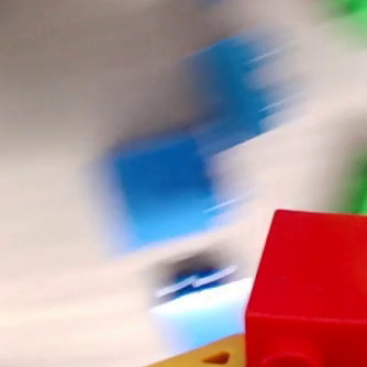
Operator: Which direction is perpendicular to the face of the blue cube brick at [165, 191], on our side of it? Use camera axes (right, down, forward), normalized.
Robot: x=0.04, y=0.22, z=-0.97
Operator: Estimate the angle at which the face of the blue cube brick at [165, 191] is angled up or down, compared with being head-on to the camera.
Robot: Down by 14 deg
